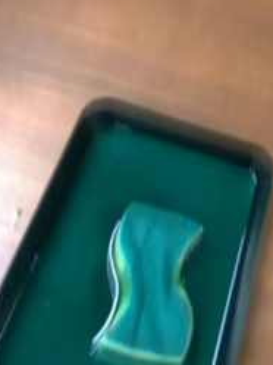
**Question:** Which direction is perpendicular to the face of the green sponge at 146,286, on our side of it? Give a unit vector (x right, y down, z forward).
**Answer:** [0.01, -0.33, -0.94]

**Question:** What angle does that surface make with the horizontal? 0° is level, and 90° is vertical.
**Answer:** 1°

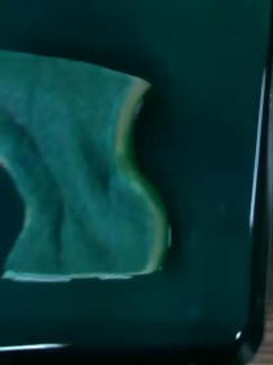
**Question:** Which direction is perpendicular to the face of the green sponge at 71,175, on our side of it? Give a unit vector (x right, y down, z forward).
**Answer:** [-0.17, -0.06, -0.98]

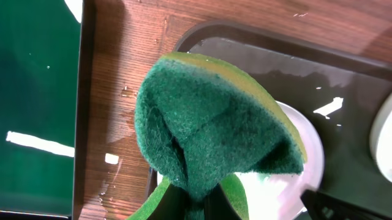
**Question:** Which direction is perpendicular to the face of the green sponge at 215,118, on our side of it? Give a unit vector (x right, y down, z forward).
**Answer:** [0.02, 0.26, -0.96]

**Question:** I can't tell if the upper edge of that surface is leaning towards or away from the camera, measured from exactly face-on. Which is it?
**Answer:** Towards the camera

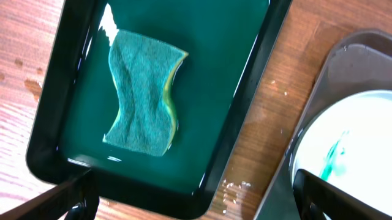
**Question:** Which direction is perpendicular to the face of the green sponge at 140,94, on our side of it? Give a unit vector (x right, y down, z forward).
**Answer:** [0.05, 0.16, -0.99]

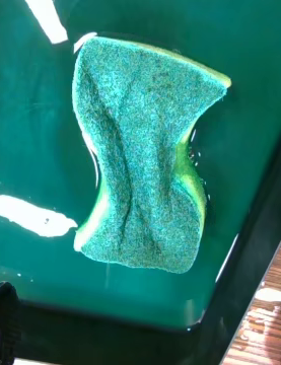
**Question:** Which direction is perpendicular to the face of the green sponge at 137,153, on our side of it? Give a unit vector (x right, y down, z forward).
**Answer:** [-0.08, 0.38, -0.92]

